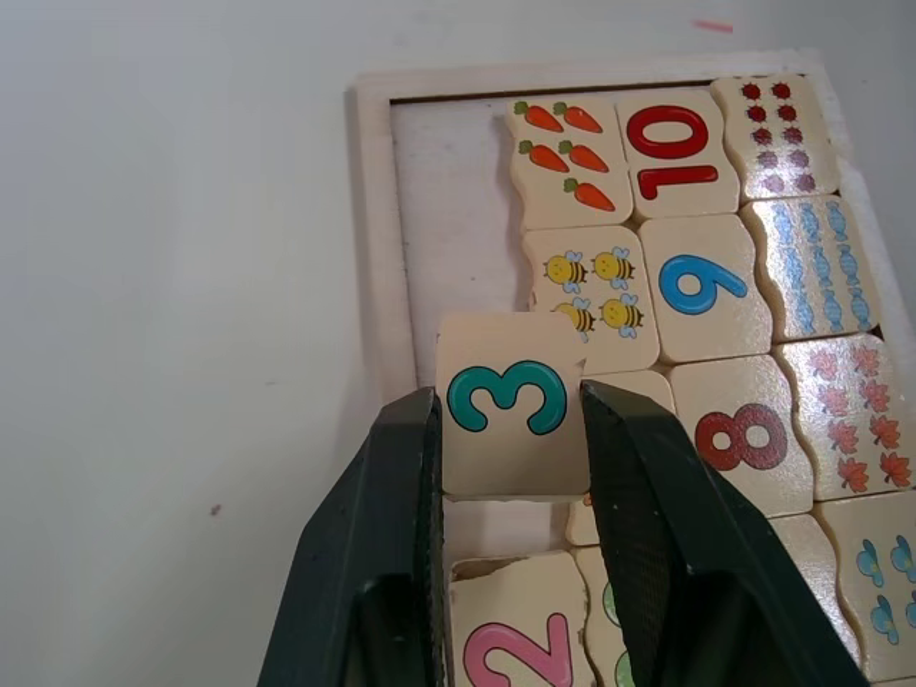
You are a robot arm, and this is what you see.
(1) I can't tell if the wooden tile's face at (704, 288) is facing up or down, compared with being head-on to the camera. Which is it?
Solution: up
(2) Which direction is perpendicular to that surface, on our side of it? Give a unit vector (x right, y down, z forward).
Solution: [0.06, -0.24, -0.97]
